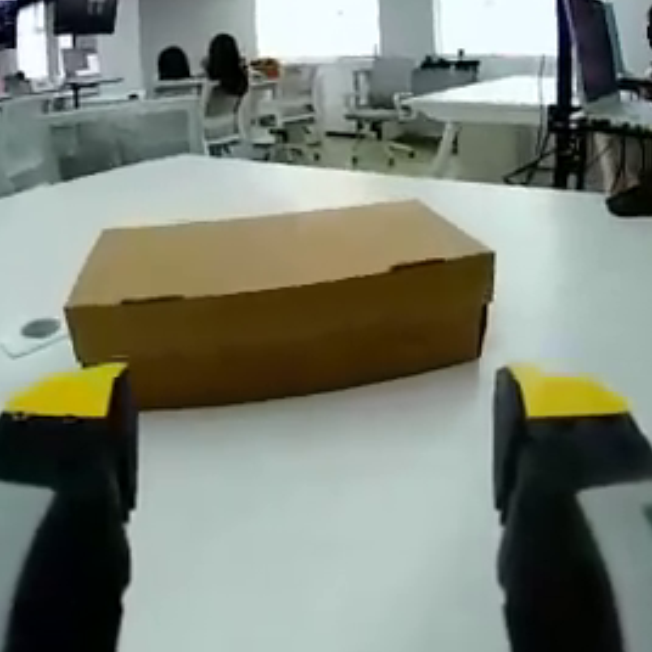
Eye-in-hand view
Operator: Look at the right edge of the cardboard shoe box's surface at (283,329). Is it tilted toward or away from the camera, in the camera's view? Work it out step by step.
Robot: Normal (right, down, forward): x=0.23, y=0.53, z=-0.82
Result: Away.
